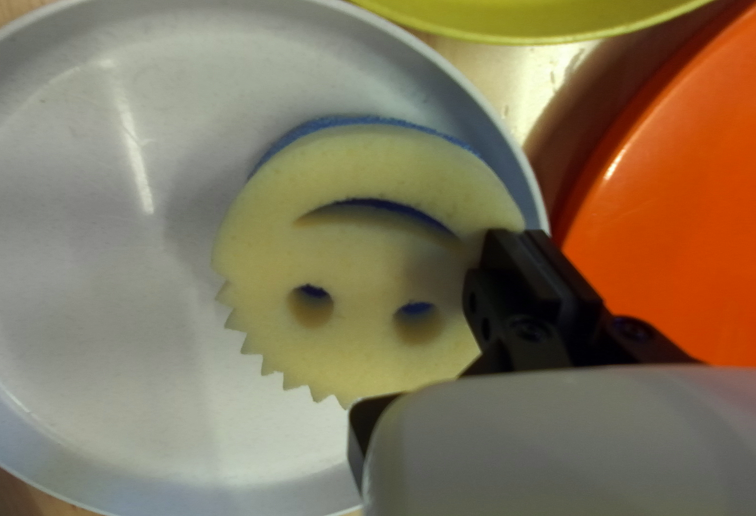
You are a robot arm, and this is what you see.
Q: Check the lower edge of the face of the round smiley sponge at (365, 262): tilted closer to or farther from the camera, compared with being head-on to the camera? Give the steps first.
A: Normal (right, down, forward): [0.06, 0.45, -0.89]
Result: farther from the camera
